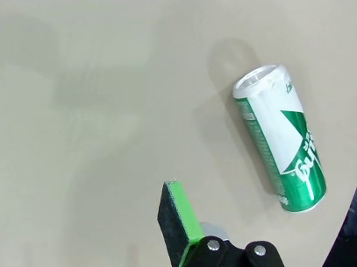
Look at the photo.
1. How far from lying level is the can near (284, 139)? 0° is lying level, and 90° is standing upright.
2°.
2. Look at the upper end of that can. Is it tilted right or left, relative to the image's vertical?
Left.
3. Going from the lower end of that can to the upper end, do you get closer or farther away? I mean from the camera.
Closer.
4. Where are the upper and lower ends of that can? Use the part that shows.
(255, 69) and (306, 210)
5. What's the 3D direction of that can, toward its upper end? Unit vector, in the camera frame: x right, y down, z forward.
[-0.45, -0.85, -0.28]
